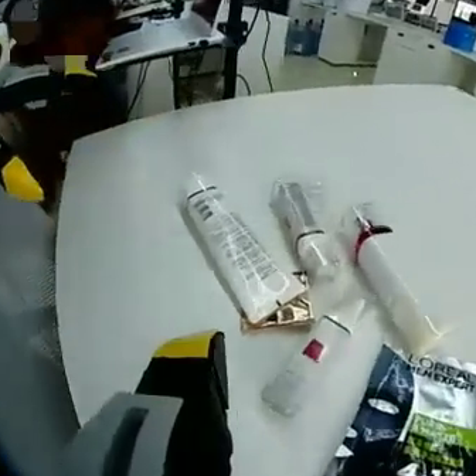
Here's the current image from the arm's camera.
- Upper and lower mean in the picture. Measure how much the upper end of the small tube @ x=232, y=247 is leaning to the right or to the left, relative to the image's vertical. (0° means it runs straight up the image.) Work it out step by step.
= Ends: upper x=191, y=178; lower x=279, y=312
Result: to the left by 33°
